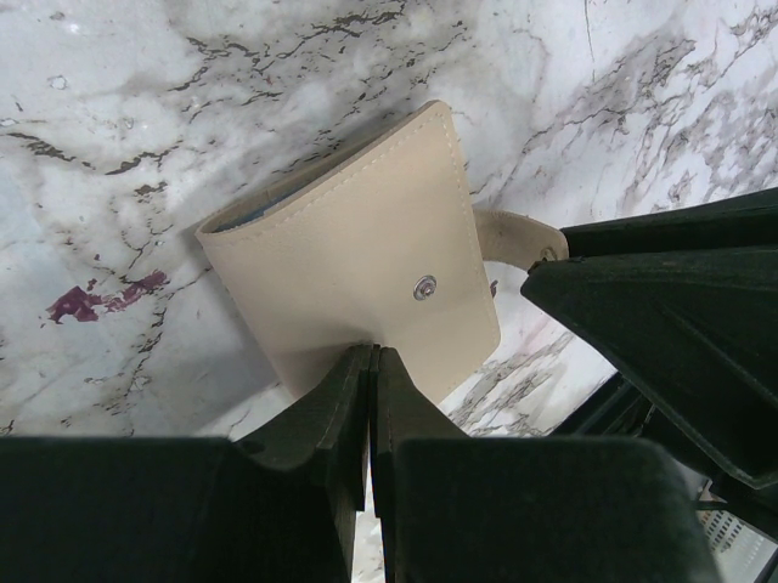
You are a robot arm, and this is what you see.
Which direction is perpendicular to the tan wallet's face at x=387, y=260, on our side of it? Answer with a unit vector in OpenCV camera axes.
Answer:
x=0.56, y=0.43, z=-0.71
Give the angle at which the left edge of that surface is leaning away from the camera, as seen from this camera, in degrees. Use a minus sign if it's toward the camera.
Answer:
-37
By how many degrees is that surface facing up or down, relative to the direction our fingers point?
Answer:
18 degrees up
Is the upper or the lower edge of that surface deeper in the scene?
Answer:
lower
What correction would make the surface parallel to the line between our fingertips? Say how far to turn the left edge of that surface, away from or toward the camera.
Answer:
turn it 35 degrees away from the camera
